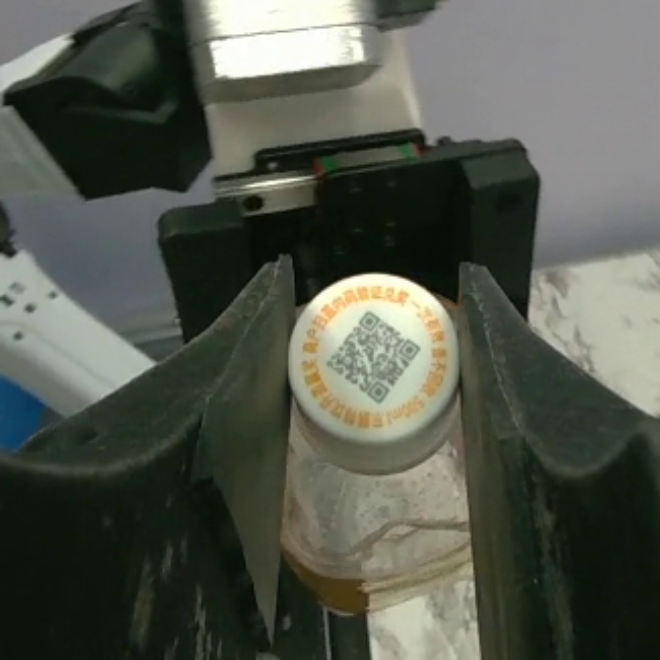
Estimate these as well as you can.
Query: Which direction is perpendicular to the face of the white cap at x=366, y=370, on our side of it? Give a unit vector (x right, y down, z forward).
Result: [-0.16, -0.40, -0.90]
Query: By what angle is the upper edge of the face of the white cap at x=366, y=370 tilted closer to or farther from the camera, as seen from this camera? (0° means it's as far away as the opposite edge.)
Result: 21 degrees farther from the camera
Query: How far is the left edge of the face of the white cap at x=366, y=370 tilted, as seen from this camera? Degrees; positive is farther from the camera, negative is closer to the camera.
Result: 8
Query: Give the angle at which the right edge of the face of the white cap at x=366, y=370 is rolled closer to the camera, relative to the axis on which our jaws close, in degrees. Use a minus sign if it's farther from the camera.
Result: 3
